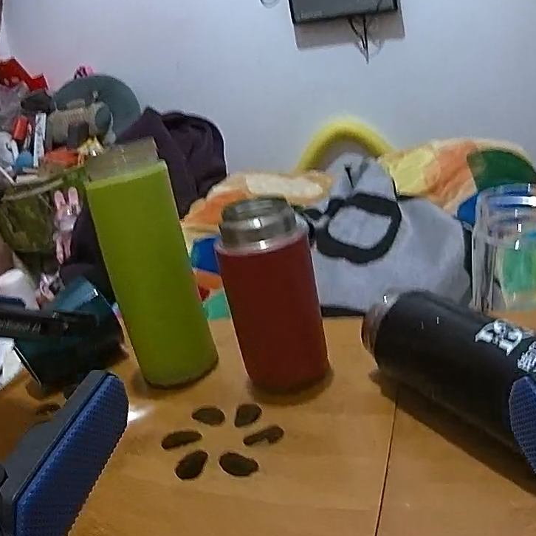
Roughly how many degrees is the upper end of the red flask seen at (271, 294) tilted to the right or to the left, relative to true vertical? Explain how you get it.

Ends: upper (249, 199); lower (294, 390)
Axis, lower to upper (right, down, forward): (-0.21, -0.92, -0.33)
Up: (-0.17, -0.91, -0.37)
Result: to the left by 2 degrees

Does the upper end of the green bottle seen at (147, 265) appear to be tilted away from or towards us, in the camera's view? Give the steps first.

Ends: upper (115, 146); lower (187, 383)
Axis, lower to upper (right, down, forward): (-0.20, -0.91, -0.35)
Result: towards us

